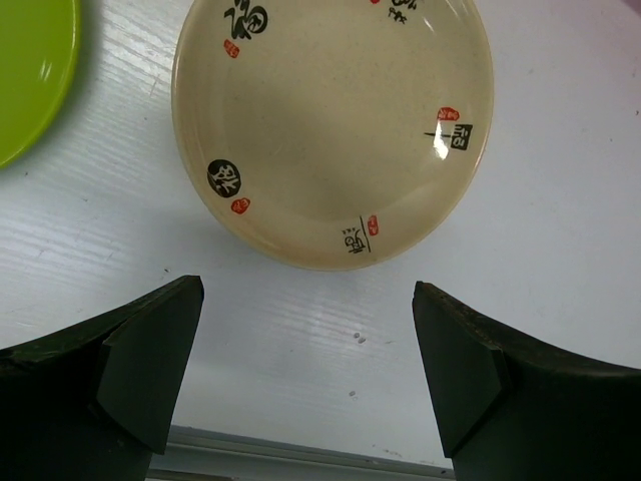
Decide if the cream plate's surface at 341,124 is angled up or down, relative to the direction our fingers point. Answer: up
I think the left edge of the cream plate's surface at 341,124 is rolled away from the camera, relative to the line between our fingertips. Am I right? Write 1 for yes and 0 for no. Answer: 0
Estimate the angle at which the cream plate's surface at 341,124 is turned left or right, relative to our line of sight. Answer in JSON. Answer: {"direction": "right", "degrees": 18}
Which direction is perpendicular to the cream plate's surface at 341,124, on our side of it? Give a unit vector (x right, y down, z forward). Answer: [0.27, 0.29, -0.92]
